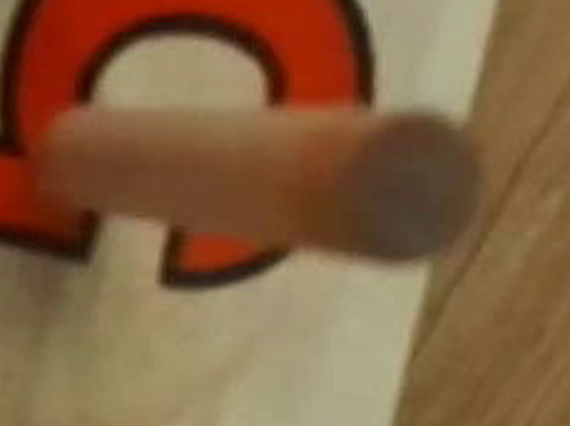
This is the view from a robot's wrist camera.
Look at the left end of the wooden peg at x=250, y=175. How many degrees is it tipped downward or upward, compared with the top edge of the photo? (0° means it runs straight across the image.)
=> 7° up.
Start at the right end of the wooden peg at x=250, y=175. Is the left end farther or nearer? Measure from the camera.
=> Farther.
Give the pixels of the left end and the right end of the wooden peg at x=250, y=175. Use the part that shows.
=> x=37, y=150 and x=478, y=202
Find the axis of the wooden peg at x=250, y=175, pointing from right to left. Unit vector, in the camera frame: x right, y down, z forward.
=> [-0.40, -0.09, 0.91]
